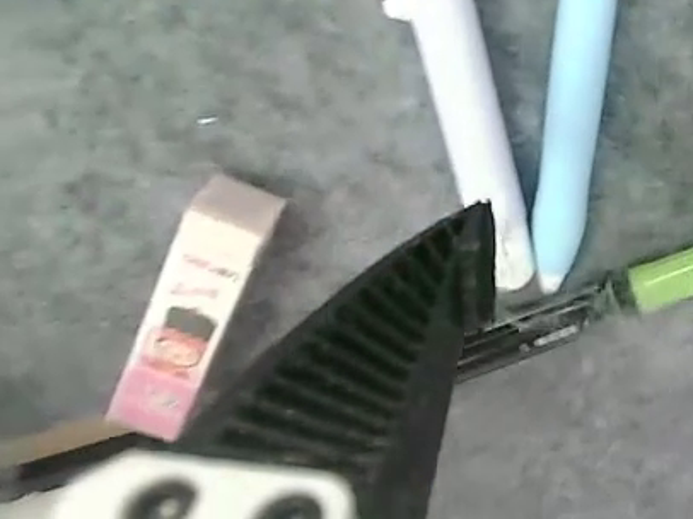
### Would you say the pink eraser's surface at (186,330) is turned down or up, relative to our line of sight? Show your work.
Normal (right, down, forward): x=-0.18, y=0.53, z=-0.83
Result: Down

